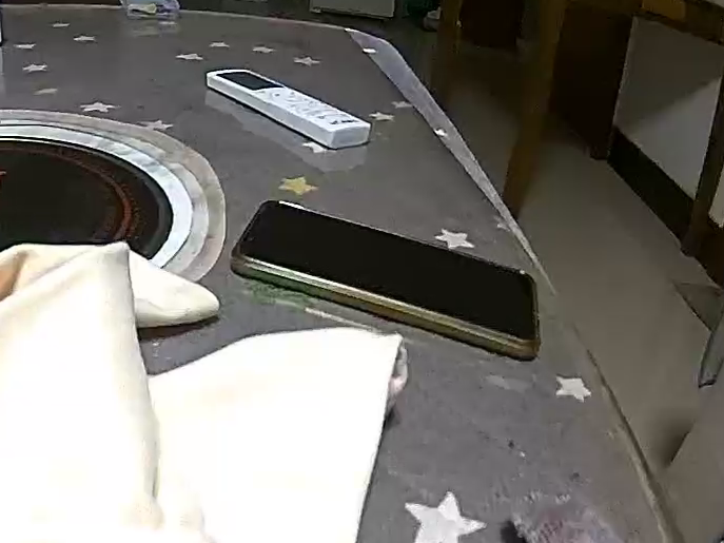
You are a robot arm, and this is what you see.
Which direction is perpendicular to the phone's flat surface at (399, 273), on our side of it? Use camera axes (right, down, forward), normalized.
(0.20, -0.85, -0.49)
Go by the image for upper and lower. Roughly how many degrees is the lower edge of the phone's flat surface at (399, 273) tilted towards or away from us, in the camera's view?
towards by 61 degrees
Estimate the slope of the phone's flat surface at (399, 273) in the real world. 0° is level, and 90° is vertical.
1 degree
